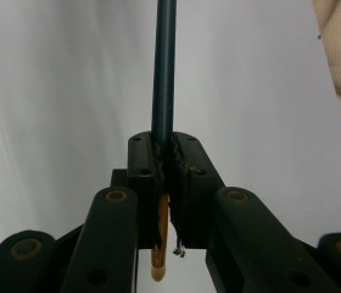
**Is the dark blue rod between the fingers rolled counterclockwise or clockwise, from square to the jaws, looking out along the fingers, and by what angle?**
2° CW

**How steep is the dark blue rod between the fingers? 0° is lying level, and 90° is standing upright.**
3°

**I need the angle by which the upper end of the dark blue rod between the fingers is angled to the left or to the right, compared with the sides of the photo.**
2° right

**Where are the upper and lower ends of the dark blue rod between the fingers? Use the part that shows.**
(167, 0) and (160, 161)

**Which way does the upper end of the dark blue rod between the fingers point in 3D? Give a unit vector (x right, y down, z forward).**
[0.05, -0.99, -0.12]

